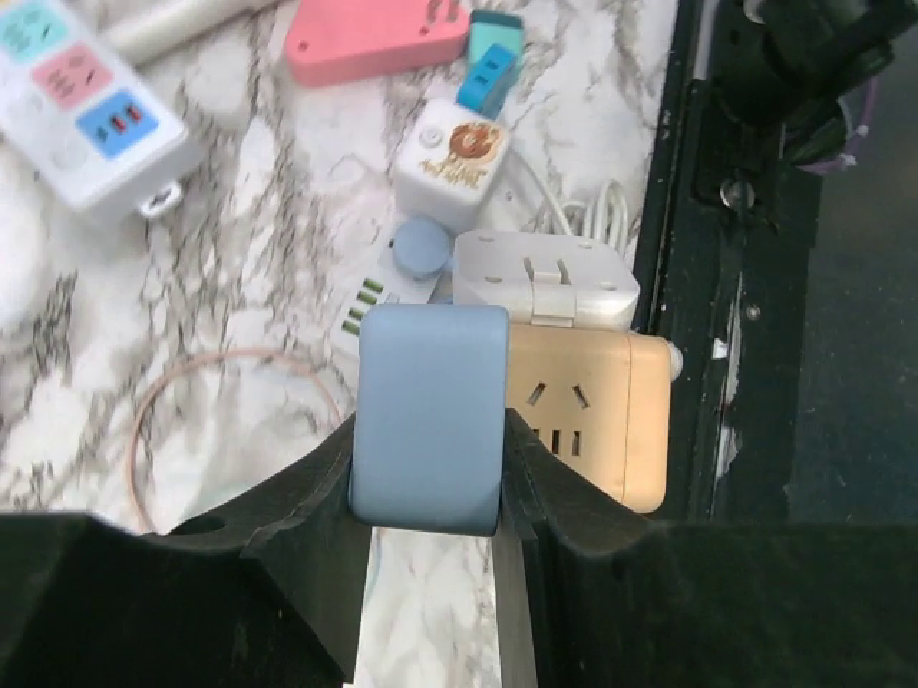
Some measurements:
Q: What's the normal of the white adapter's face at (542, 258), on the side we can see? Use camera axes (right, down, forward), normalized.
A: (0.08, -0.83, -0.55)
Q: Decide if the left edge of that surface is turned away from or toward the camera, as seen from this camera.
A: toward
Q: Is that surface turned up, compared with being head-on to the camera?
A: yes
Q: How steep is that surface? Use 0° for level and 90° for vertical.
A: 46 degrees
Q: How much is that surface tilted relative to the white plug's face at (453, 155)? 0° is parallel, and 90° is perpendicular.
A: 49 degrees
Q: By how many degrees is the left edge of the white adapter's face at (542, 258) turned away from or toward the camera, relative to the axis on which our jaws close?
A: 5 degrees toward
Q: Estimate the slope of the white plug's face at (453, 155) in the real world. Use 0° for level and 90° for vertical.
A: 9 degrees
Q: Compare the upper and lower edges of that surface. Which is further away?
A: upper
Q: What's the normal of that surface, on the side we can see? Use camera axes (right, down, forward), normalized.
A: (0.01, -0.13, -0.99)
